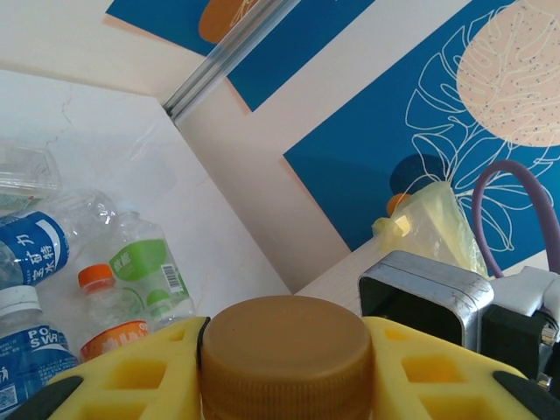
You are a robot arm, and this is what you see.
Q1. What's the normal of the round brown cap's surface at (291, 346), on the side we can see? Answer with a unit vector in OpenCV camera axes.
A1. [0.02, -0.97, -0.25]

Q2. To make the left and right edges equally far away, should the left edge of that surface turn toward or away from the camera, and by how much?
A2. turn it 3° away from the camera

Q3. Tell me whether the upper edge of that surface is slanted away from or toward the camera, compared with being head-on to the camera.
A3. away from the camera

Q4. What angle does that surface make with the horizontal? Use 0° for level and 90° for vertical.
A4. 50°

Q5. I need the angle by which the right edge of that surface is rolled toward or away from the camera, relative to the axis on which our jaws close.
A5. 2° away from the camera

